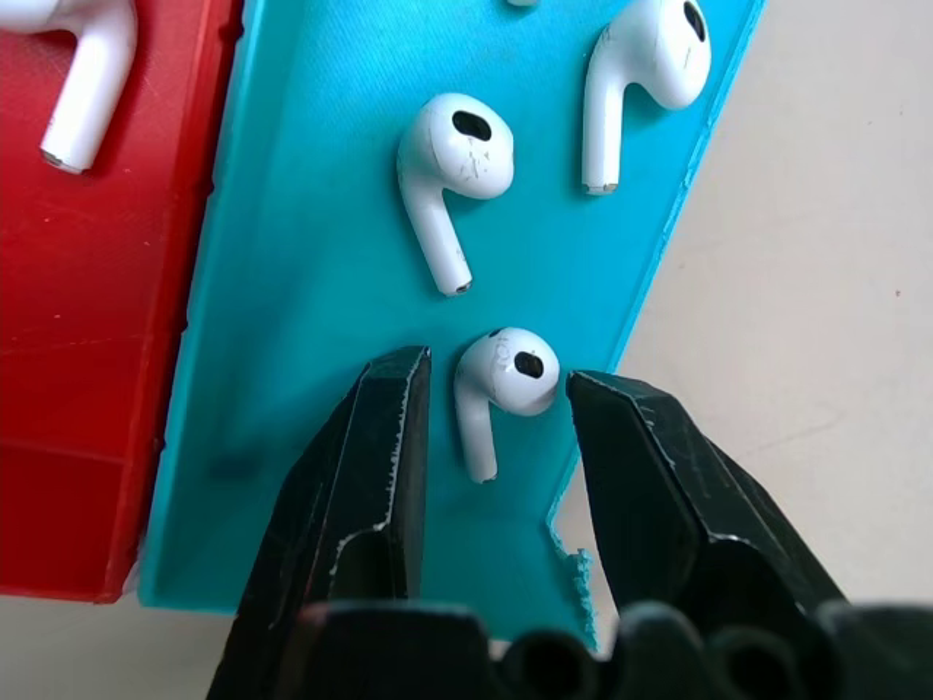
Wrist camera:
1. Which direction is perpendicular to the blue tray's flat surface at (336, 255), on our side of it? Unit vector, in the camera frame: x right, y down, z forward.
x=0.22, y=0.29, z=-0.93
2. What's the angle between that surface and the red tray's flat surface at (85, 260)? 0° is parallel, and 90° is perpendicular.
5°
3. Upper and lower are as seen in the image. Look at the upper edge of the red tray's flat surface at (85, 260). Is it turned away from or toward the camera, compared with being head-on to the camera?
Toward
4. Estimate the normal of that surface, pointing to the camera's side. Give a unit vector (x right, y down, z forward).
x=0.15, y=0.31, z=-0.94
